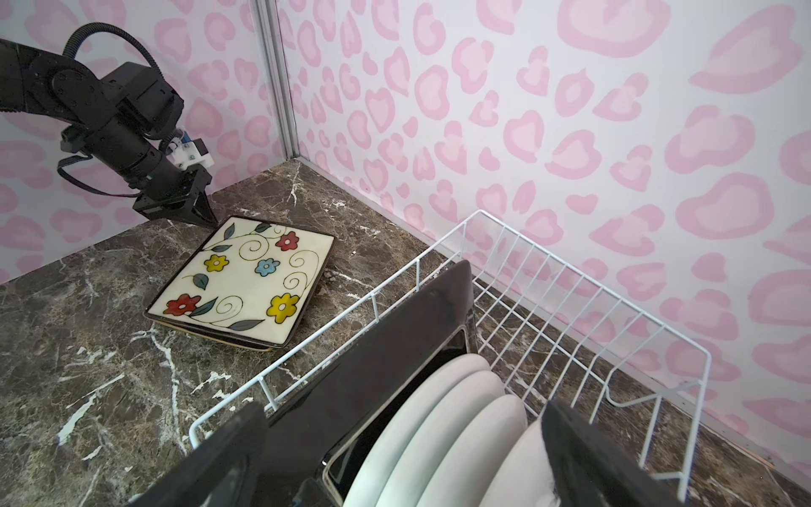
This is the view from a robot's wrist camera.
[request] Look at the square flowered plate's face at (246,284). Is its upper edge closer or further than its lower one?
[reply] further
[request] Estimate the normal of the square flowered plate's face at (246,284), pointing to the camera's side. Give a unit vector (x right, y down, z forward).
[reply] [0.10, -0.70, -0.71]
